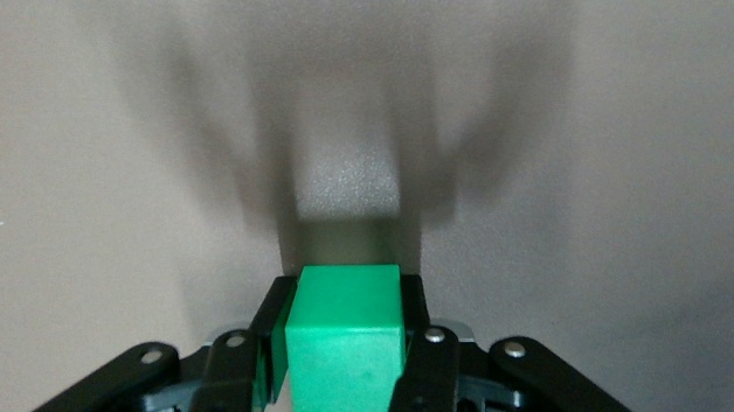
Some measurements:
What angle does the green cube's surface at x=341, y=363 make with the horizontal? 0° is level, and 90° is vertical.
10°
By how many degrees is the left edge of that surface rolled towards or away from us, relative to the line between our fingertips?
1° away
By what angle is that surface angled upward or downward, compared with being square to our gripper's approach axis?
3° down
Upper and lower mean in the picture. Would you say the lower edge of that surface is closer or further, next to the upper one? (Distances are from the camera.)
Further
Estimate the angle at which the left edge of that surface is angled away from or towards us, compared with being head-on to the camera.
6° away
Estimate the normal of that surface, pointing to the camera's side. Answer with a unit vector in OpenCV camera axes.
[-0.03, 0.33, -0.94]
